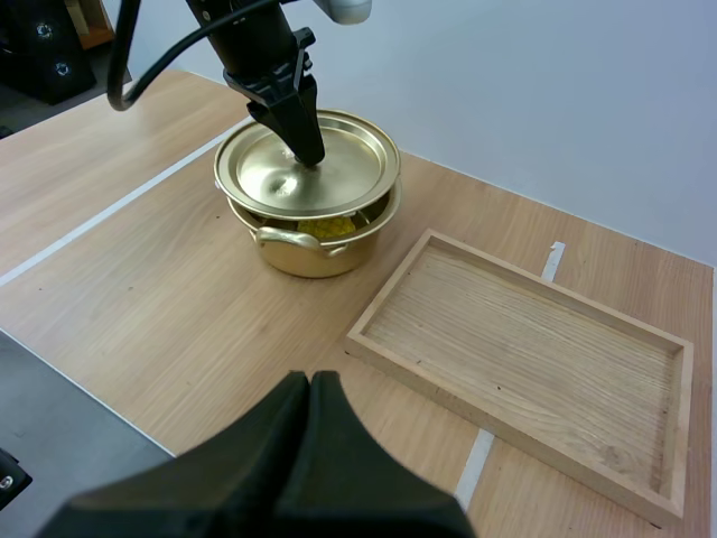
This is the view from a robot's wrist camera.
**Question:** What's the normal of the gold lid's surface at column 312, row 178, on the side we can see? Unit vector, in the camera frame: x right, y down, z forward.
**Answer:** x=0.05, y=-0.65, z=-0.76

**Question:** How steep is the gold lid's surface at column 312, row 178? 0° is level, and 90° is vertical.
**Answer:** 1 deg

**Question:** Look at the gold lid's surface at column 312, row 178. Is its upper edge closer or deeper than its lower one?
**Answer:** deeper

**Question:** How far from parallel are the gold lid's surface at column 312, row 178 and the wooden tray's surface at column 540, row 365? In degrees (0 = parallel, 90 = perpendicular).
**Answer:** 1 deg

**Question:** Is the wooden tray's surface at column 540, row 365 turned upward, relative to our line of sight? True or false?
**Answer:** true

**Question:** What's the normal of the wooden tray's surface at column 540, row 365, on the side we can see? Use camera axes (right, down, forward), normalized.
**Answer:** x=0.05, y=-0.67, z=-0.74

